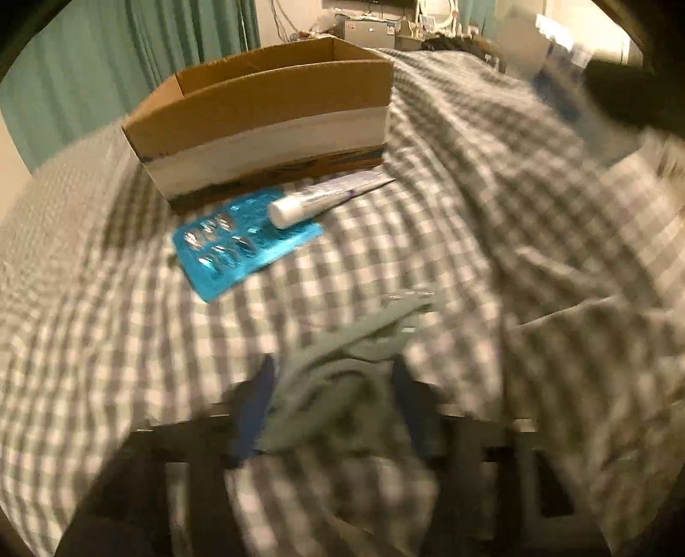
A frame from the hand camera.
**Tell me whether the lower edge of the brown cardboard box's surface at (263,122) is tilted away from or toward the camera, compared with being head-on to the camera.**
Away

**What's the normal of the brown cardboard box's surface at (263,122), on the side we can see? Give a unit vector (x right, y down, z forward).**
x=0.29, y=0.81, z=-0.51

